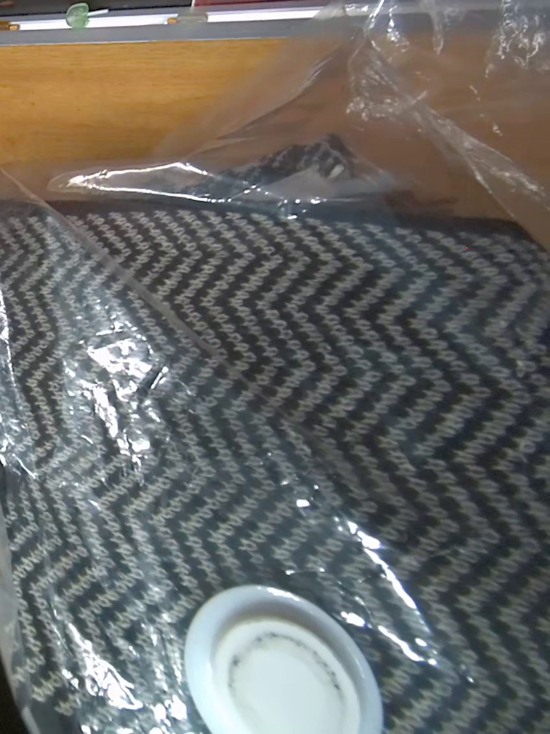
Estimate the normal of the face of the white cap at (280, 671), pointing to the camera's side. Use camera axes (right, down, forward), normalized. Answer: x=0.31, y=-0.29, z=-0.90
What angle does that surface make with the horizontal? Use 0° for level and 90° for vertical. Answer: 2 degrees
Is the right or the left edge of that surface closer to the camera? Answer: left
